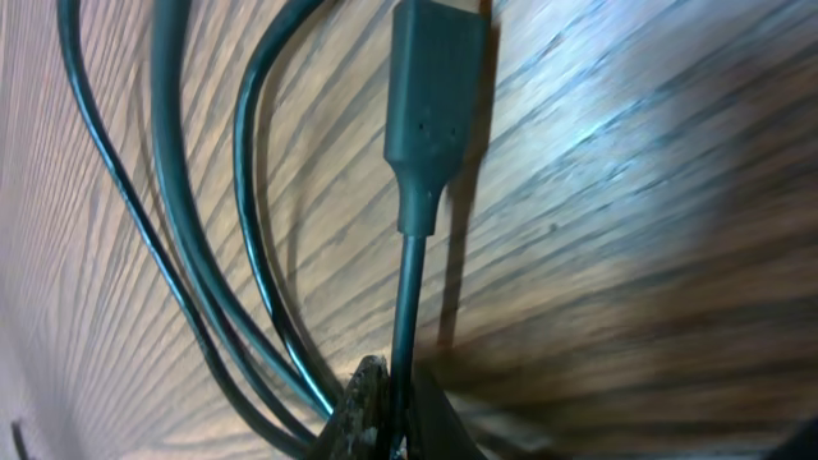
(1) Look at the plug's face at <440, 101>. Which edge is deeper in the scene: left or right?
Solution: right
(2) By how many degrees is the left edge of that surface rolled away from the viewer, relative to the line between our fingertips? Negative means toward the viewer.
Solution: -20
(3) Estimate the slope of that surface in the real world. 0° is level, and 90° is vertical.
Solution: 54 degrees
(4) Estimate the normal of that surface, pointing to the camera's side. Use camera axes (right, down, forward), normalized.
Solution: [0.35, 0.28, -0.90]
